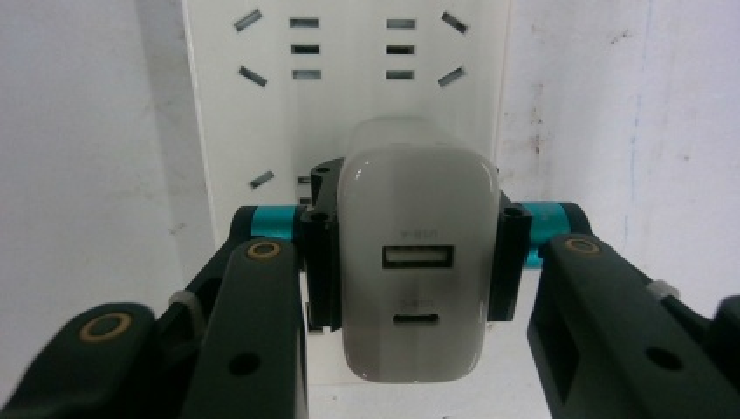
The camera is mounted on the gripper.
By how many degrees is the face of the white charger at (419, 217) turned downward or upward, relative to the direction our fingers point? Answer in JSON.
{"direction": "down", "degrees": 1}

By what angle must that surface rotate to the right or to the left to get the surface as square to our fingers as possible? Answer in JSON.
{"turn": "left", "degrees": 1}

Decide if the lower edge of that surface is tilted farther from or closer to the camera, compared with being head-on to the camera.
farther

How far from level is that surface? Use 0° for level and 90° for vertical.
2°

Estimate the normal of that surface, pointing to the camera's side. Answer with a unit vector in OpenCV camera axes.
(0.02, 0.32, -0.95)

